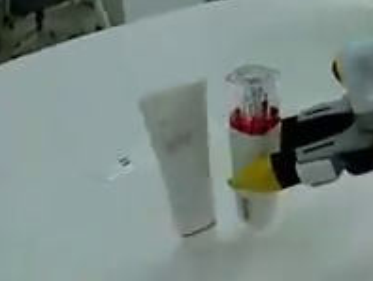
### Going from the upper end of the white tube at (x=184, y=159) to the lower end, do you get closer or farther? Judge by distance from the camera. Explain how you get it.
Ends: lower (x=200, y=233); upper (x=170, y=85)
Axis, upper to lower (right, down, forward): x=0.15, y=0.83, z=0.53
Result: Farther.

